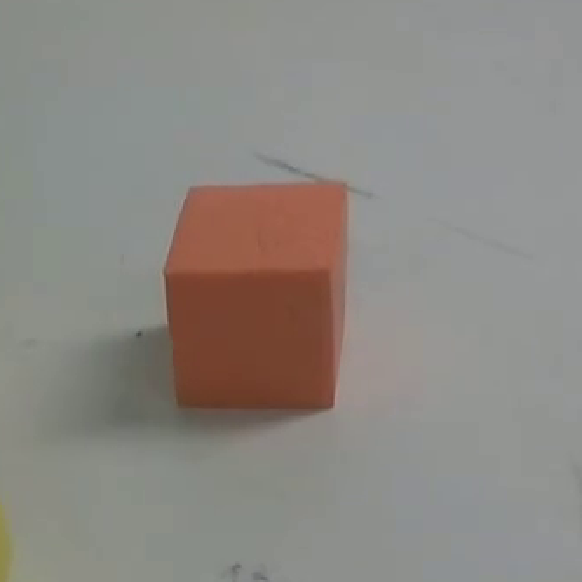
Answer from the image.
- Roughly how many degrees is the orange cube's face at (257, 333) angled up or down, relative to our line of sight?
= 36° down.
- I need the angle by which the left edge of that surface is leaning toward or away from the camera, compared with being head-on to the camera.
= 8° away.
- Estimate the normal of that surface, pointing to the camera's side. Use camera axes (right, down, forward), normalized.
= x=-0.10, y=0.57, z=-0.82
